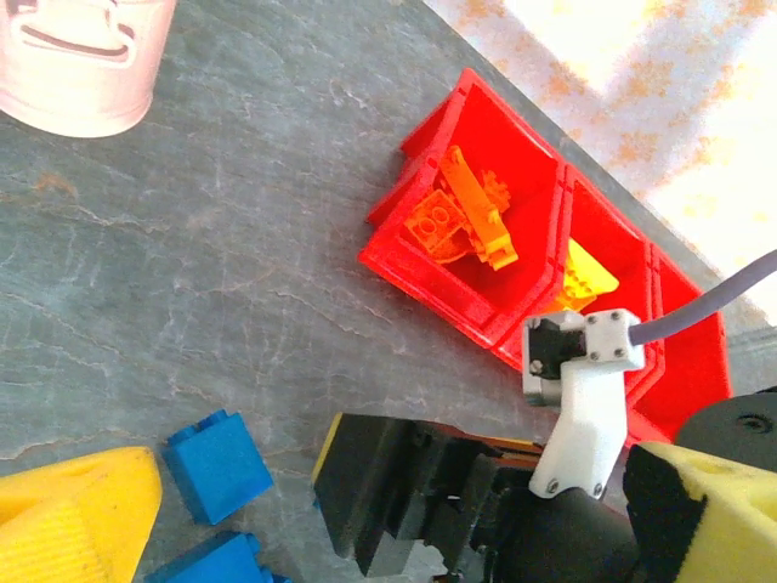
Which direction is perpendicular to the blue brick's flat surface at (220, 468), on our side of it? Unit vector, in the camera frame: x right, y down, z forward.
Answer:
[0.54, -0.36, -0.76]
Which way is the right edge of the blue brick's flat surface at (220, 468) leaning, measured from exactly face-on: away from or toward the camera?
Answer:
Away
